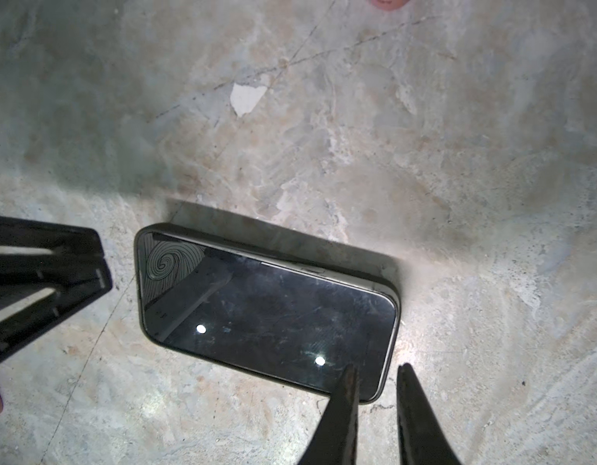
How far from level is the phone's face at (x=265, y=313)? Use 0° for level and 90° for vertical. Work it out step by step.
Normal (right, down, forward): (-0.37, 0.22, -0.90)
Up: (-0.37, 0.20, -0.91)
Result: 2 deg.
